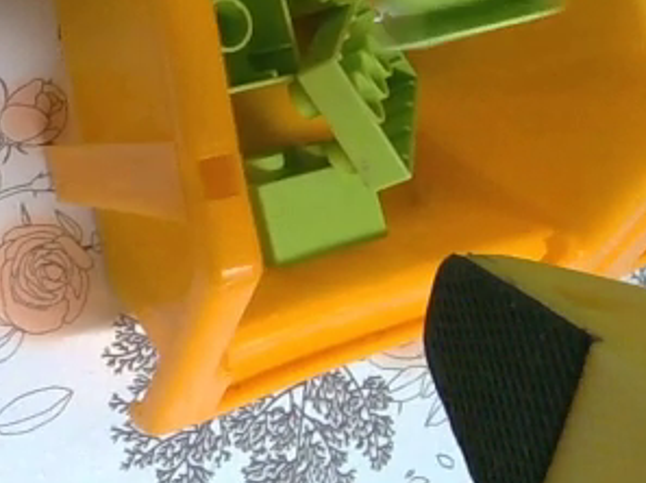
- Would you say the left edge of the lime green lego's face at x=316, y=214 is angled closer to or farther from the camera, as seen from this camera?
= Closer
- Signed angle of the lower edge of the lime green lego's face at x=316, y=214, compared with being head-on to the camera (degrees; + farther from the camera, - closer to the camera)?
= 2
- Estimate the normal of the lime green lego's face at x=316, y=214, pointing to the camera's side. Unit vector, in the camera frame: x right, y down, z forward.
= [0.56, 0.05, -0.83]
